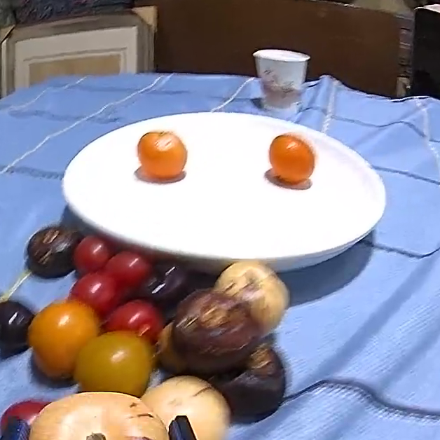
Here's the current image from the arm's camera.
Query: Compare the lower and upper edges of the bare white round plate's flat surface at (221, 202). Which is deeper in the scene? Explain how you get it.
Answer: Normal (right, down, forward): [0.04, -0.85, -0.52]
Result: upper
